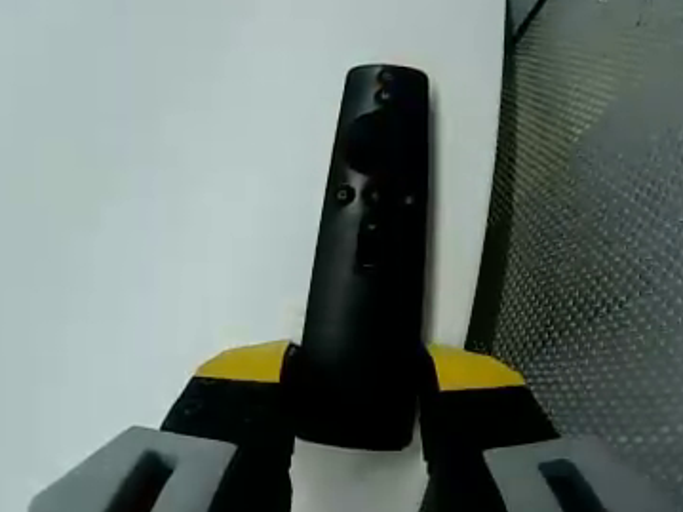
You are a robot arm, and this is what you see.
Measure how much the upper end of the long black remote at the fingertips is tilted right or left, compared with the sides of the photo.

6° right

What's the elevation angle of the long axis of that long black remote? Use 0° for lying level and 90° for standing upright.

1°

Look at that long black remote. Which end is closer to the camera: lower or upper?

The lower end

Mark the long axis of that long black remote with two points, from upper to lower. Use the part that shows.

(387, 65) and (349, 448)

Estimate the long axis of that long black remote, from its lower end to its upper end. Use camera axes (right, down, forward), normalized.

x=0.12, y=-0.95, z=0.29

